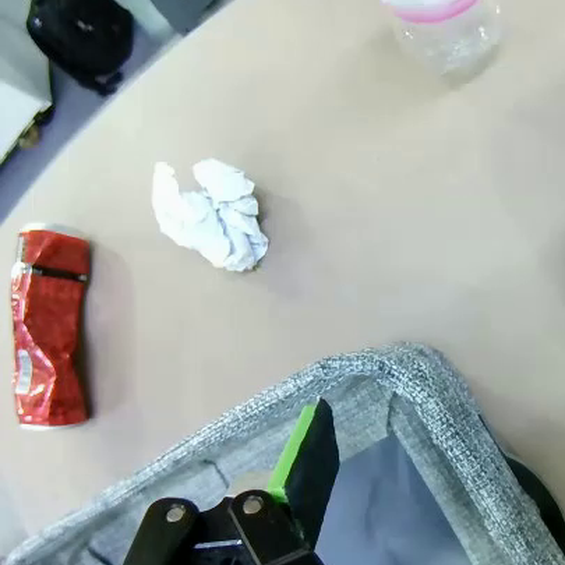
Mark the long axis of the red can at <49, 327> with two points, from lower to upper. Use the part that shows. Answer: <55, 426> and <53, 228>
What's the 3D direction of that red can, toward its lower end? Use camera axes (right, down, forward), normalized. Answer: [0.02, 0.99, -0.14]
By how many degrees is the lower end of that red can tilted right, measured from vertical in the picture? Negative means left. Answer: 0
